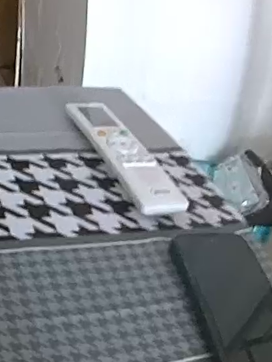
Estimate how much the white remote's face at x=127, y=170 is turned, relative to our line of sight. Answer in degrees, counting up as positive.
59
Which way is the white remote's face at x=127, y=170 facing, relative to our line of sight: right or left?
Right
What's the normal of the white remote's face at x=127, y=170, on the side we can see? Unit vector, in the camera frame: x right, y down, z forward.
[0.23, -0.83, -0.51]
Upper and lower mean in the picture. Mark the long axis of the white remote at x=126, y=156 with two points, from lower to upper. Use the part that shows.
x=173, y=220 and x=74, y=96
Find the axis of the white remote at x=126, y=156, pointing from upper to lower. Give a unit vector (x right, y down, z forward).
[0.44, 0.56, -0.70]
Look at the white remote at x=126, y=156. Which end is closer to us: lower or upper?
The lower end
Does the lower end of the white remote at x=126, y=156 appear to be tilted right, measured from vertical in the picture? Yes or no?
Yes
